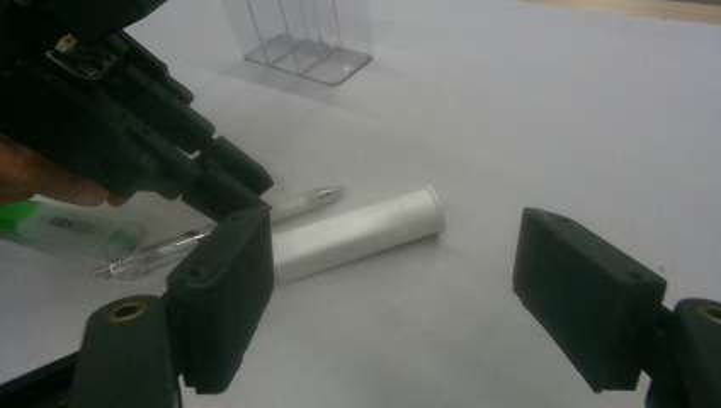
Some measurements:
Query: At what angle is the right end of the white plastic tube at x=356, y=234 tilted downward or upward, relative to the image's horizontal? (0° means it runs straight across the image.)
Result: upward by 19°
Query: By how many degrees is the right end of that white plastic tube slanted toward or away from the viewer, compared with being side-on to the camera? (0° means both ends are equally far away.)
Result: away from the viewer by 1°
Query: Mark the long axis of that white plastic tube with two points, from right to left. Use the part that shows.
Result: x=440, y=205 and x=271, y=262
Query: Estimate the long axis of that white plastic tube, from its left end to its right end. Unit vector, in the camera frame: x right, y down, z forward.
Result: x=0.95, y=-0.32, z=0.06
